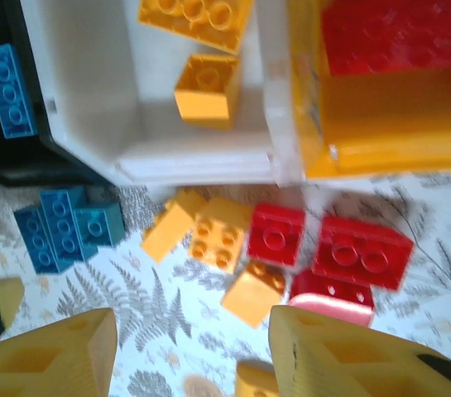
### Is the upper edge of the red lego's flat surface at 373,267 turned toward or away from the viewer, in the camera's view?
toward the viewer

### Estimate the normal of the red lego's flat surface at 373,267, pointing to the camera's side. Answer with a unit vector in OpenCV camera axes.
x=-0.30, y=0.29, z=-0.91

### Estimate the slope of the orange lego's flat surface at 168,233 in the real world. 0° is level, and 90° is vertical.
2 degrees

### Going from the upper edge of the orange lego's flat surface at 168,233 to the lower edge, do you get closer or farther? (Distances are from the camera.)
farther

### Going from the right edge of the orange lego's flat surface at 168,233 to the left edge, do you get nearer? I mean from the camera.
no

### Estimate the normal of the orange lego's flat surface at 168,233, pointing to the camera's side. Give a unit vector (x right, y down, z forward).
x=-0.31, y=0.30, z=-0.90

